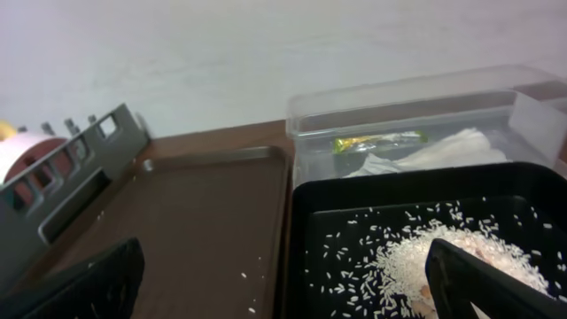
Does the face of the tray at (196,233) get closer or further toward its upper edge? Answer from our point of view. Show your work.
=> Normal (right, down, forward): x=-0.16, y=-0.85, z=-0.51
Result: further
